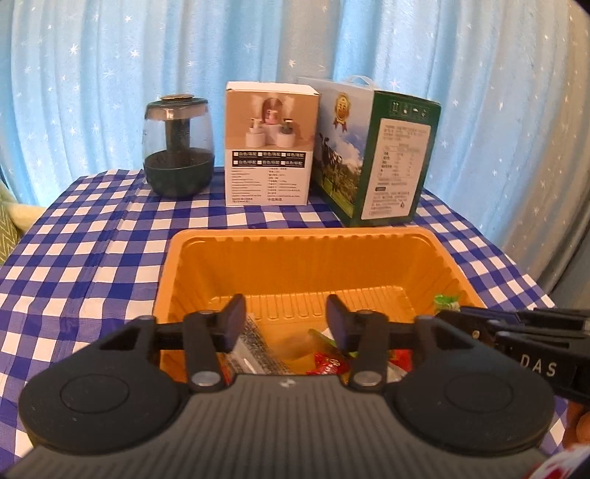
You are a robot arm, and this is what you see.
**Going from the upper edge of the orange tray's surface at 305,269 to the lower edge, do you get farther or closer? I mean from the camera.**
farther

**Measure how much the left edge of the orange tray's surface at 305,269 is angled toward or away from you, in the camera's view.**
14 degrees toward me

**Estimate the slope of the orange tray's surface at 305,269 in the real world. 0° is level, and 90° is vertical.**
79 degrees

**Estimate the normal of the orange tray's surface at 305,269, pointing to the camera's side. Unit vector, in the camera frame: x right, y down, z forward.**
[0.18, 0.42, -0.89]

